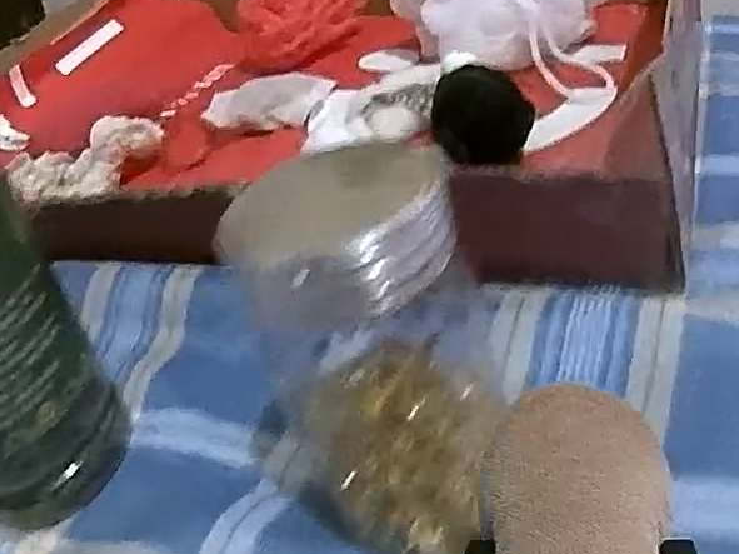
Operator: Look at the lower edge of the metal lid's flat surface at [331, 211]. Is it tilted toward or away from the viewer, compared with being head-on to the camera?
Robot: Toward.
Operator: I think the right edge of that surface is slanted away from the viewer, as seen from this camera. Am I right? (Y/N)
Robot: N
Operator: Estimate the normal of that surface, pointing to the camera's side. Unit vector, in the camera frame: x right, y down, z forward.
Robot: x=-0.23, y=-0.78, z=-0.58
